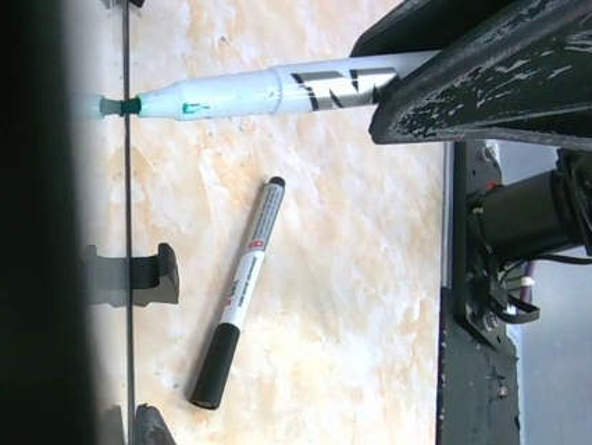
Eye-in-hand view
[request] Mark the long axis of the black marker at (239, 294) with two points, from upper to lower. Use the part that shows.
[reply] (279, 177) and (202, 407)
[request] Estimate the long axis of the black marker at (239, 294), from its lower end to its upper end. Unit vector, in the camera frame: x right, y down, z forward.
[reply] [0.18, -0.68, 0.71]
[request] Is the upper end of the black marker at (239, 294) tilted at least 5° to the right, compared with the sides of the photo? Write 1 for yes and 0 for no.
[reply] 1
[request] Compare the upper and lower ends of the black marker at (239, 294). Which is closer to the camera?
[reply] The lower end.
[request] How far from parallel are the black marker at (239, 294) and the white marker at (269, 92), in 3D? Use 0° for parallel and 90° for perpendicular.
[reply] 58°.
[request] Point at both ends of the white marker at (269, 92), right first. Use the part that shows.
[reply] (437, 73) and (121, 109)
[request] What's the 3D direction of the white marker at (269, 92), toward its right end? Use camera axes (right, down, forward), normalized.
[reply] [0.90, -0.11, 0.41]
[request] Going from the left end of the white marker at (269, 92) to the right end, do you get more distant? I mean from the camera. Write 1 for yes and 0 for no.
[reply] 1
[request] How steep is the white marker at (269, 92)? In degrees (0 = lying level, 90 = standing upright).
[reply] 33°.
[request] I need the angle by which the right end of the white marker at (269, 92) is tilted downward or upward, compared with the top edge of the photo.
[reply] Upward by 7°.
